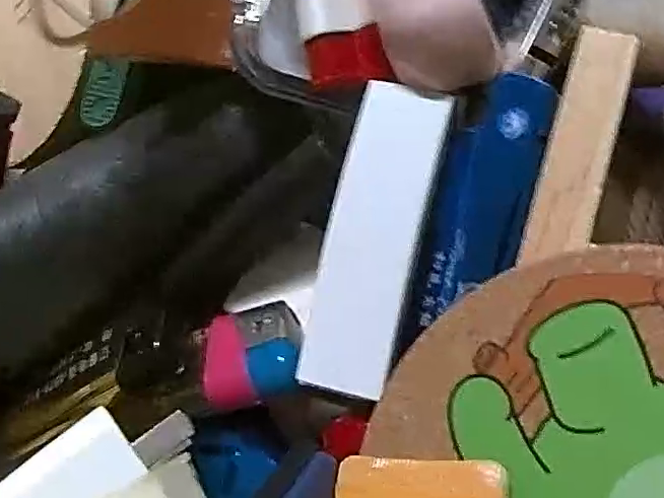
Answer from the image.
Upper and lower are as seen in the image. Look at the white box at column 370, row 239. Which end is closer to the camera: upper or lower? lower
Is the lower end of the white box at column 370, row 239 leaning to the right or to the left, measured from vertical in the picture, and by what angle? left by 12 degrees
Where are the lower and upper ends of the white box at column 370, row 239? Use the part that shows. column 341, row 396 and column 409, row 85
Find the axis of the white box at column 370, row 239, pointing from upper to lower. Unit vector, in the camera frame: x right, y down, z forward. [-0.22, 0.96, -0.19]
